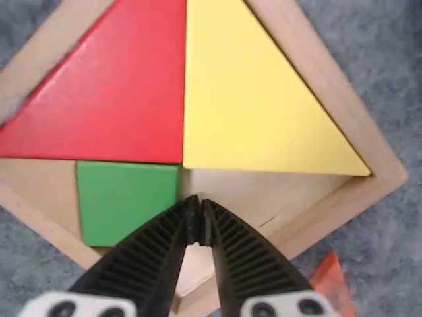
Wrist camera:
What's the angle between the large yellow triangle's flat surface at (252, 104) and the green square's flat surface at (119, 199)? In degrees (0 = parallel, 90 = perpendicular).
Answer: 0 degrees
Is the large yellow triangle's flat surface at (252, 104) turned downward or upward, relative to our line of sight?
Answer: down
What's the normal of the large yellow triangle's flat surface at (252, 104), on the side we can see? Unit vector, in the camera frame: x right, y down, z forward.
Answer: x=0.01, y=0.35, z=-0.94
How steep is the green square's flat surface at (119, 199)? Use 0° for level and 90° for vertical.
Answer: 1 degree
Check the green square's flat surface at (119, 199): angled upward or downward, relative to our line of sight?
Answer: down
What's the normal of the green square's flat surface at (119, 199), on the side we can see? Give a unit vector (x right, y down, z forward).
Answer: x=0.02, y=0.35, z=-0.94
